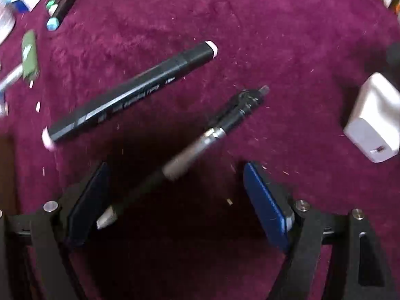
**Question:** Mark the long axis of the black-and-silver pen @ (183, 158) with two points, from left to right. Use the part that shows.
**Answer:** (95, 226) and (265, 84)

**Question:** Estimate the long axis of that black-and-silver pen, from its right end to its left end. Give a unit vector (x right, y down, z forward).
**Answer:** [-0.75, 0.65, -0.15]

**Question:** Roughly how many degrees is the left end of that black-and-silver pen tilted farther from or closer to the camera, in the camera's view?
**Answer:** 5° closer

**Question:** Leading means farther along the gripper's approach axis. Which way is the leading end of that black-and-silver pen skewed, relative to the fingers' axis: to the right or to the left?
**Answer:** Right

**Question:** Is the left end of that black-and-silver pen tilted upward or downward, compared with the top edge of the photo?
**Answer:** Down

